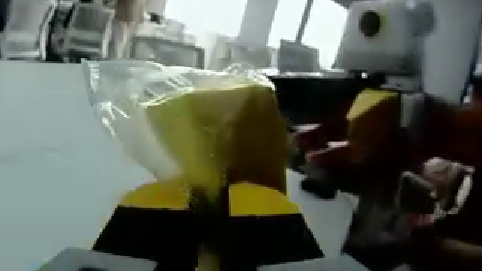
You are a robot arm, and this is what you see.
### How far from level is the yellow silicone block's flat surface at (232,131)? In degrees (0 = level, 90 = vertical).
61 degrees

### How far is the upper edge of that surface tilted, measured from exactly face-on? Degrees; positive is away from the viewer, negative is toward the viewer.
3

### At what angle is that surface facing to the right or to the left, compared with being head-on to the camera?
32 degrees right

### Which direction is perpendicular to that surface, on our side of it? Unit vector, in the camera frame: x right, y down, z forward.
[0.55, -0.03, -0.83]

